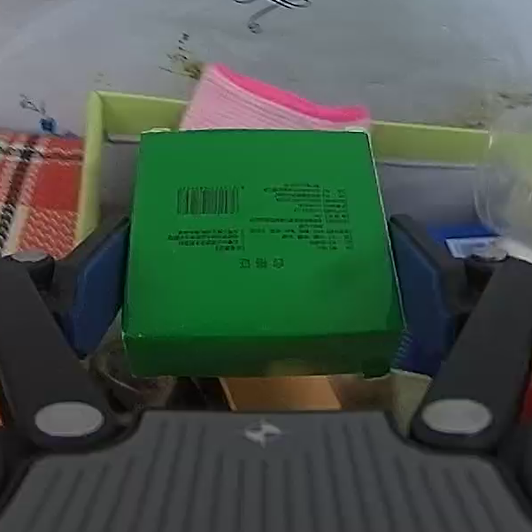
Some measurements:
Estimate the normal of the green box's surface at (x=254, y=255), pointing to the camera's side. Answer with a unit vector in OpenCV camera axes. (0.04, -0.46, -0.89)
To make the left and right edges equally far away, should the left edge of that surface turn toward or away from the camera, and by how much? Turn it away from the camera by 1 degree.
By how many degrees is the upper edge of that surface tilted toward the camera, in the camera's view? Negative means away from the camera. -28
